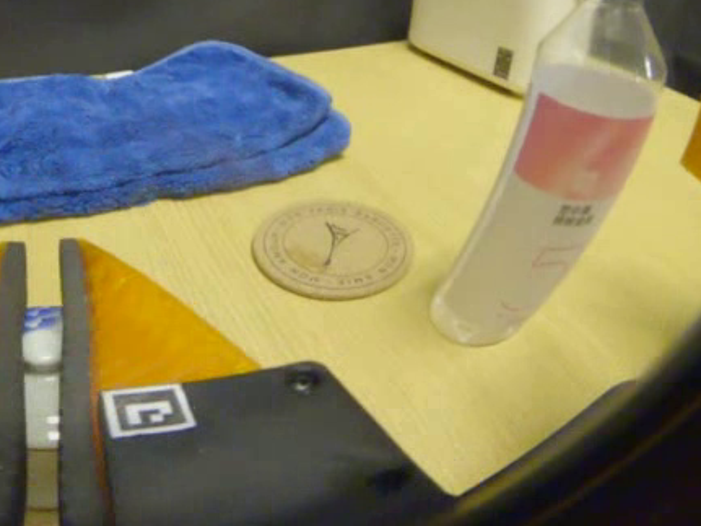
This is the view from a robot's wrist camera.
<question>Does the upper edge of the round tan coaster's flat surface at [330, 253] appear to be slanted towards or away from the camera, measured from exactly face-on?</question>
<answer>Away</answer>
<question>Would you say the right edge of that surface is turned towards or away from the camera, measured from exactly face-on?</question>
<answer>Away</answer>
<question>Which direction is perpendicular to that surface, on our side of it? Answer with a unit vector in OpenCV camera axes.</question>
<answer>x=0.23, y=-0.70, z=-0.68</answer>
